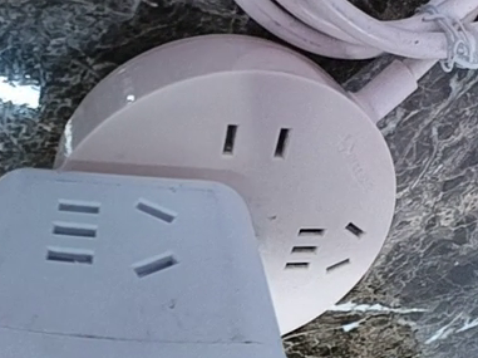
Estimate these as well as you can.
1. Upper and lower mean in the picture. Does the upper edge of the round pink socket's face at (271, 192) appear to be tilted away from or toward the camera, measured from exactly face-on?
toward
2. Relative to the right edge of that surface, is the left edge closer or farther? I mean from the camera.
closer
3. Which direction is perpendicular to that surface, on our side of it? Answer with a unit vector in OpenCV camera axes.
[0.21, 0.54, -0.81]
